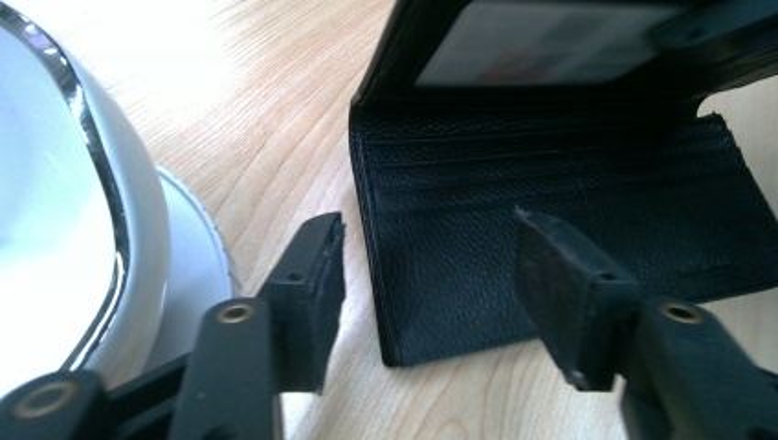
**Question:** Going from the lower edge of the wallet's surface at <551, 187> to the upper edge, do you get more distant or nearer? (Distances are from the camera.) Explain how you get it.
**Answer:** Normal (right, down, forward): x=0.14, y=-0.37, z=-0.92
Result: more distant

